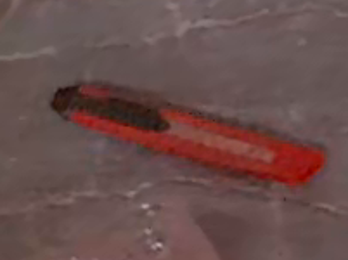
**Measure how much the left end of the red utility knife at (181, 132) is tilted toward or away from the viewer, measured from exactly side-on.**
28 degrees away

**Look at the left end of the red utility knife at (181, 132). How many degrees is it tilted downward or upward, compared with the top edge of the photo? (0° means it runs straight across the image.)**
16 degrees up

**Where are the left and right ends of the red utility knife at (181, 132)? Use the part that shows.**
(53, 94) and (321, 173)

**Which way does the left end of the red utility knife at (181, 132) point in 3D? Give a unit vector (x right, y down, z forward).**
[-0.85, -0.25, 0.47]

